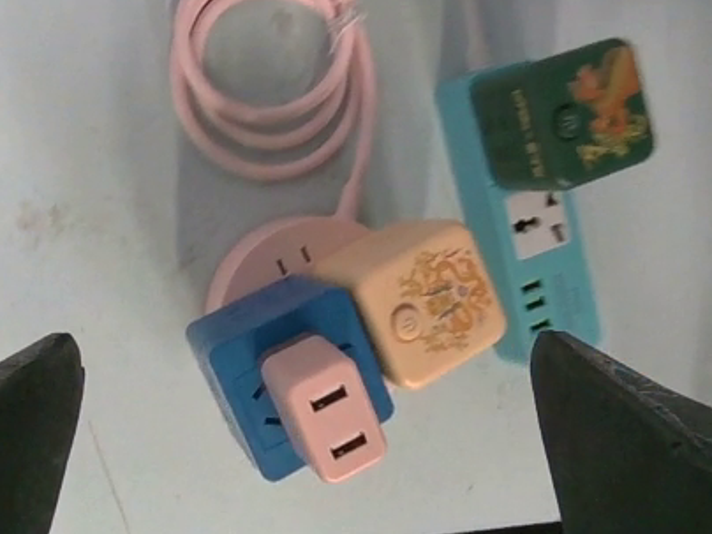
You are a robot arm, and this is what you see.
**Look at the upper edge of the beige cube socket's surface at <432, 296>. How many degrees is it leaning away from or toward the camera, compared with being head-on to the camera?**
7 deg toward

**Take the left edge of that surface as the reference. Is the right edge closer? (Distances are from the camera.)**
no

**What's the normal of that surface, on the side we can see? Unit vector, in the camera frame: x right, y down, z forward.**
x=0.39, y=0.06, z=-0.92

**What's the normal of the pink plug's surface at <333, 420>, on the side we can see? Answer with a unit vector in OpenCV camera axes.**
x=0.33, y=0.09, z=-0.94

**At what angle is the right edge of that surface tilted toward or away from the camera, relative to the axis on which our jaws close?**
16 deg away

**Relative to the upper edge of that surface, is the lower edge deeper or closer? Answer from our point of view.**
deeper

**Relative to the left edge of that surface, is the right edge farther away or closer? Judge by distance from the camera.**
farther away

